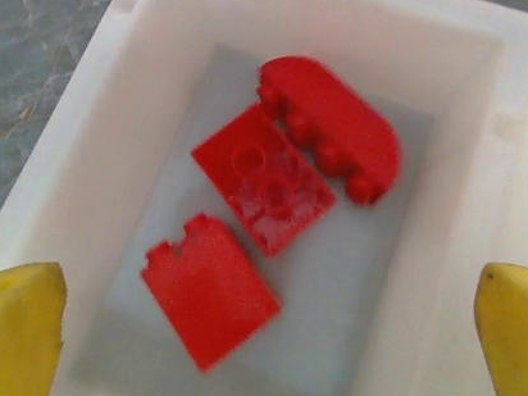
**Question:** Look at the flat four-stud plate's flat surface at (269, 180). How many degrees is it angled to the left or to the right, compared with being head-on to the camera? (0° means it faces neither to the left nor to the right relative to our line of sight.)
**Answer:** left by 1°

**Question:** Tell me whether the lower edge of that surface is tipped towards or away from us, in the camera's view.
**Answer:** towards

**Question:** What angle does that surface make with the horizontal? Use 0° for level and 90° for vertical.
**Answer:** 3°

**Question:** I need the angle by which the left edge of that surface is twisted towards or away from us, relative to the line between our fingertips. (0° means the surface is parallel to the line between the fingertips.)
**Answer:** away by 1°

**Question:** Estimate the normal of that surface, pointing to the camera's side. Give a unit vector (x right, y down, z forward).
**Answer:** (-0.03, -0.12, -0.99)

